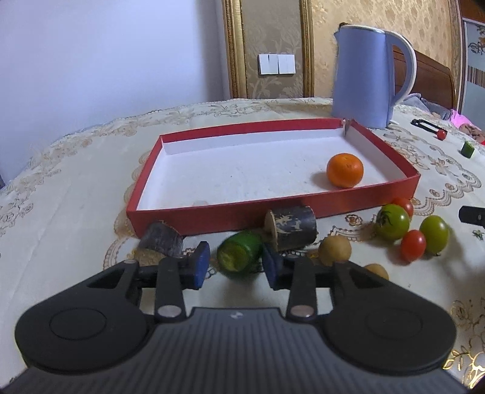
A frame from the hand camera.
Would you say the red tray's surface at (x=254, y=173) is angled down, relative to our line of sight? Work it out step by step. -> Normal (right, down, forward): [-0.05, -0.79, -0.61]
Result: No.
